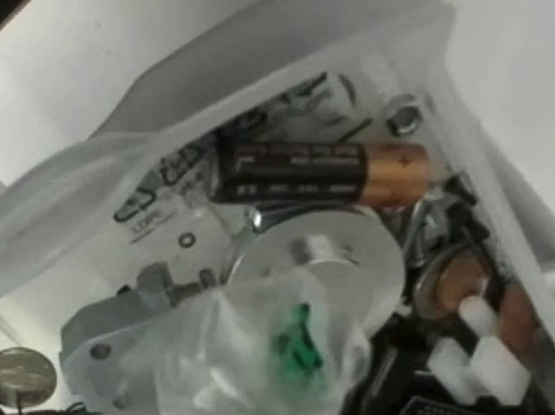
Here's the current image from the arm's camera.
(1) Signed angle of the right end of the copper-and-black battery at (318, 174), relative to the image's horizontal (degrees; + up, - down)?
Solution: 0
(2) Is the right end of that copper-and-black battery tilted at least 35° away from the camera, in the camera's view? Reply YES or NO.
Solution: NO
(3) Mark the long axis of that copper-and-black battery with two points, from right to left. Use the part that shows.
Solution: (431, 175) and (211, 174)
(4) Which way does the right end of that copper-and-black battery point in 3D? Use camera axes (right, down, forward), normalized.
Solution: (0.96, 0.03, 0.28)
